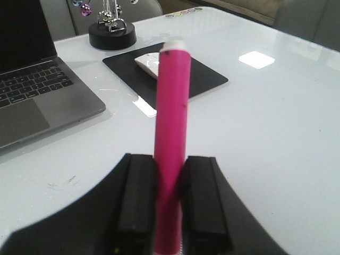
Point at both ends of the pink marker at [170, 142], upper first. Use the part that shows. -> [174, 40] and [166, 254]
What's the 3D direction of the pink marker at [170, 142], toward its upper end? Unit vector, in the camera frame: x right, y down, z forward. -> (0.04, -1.00, -0.05)
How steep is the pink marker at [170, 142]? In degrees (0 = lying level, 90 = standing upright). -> 51 deg
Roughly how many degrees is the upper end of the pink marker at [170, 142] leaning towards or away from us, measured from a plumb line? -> 39 deg away
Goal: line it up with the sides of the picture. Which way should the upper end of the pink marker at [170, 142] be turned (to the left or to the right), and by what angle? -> turn it 2 deg left
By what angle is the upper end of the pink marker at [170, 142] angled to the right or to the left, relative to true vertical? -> 1 deg right
